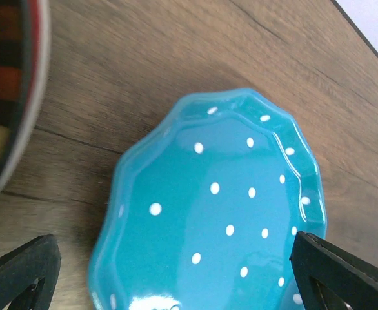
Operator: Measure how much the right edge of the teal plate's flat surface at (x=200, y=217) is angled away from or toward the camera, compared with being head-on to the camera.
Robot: Away by 38 degrees.
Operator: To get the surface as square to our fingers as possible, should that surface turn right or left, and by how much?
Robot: Turn it left by 35 degrees.
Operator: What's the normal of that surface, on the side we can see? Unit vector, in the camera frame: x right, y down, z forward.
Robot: [0.57, 0.00, -0.82]
